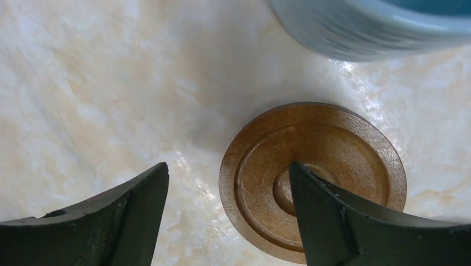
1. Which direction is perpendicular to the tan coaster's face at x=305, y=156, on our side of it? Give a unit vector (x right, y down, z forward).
x=-0.21, y=0.32, z=-0.92
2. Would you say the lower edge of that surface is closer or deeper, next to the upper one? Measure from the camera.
Deeper
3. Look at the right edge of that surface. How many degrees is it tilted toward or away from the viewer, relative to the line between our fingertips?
13° toward the viewer
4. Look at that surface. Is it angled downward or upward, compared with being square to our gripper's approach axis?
Upward
